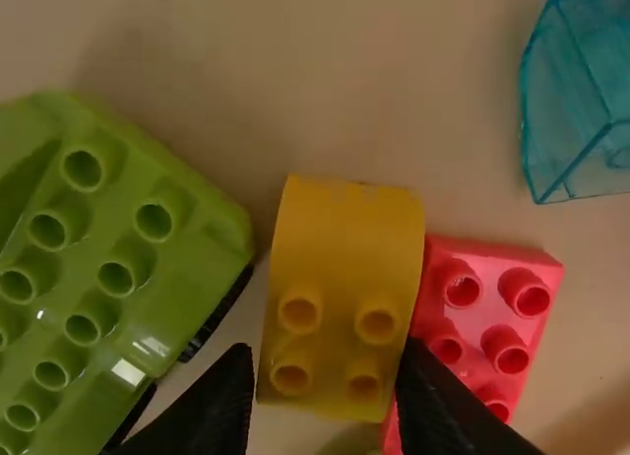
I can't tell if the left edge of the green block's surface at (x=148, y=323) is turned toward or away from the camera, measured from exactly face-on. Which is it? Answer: Away from the camera.
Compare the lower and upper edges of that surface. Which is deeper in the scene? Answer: The lower edge.
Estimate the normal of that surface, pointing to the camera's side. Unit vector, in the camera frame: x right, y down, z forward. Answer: x=-0.08, y=0.25, z=-0.96
